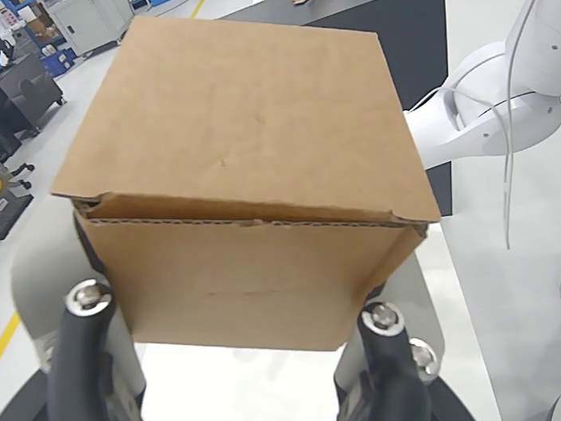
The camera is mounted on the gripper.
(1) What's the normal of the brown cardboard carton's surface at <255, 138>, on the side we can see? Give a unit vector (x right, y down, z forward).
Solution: [0.14, -0.62, -0.77]
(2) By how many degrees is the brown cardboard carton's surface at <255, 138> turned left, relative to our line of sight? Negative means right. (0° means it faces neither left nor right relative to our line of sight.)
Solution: -8
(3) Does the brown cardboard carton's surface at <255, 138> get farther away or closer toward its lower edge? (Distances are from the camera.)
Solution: closer
